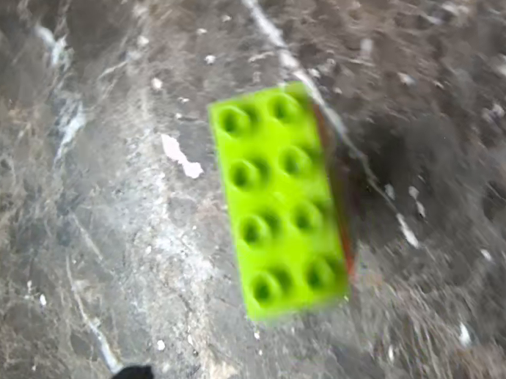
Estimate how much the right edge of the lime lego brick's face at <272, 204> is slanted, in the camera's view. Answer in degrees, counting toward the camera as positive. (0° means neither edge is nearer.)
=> 8
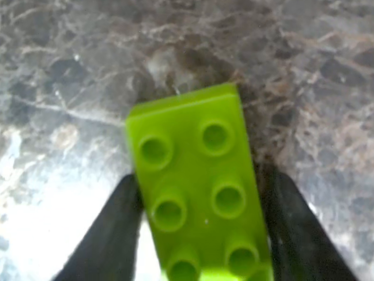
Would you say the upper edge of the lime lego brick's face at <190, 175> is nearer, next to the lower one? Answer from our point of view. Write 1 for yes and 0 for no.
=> 1
